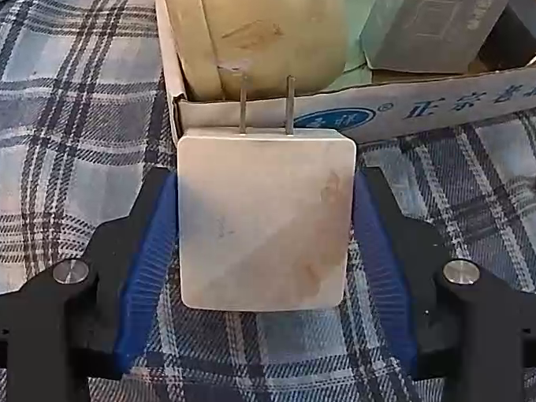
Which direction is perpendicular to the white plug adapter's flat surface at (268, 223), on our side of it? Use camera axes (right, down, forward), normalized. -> [0.05, 0.21, -0.98]
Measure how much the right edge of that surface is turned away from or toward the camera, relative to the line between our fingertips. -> away from the camera by 2 degrees
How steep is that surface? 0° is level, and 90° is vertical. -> 37 degrees
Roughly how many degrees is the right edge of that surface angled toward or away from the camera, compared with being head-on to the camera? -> away from the camera by 3 degrees
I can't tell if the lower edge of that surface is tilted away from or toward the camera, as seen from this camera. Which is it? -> away from the camera
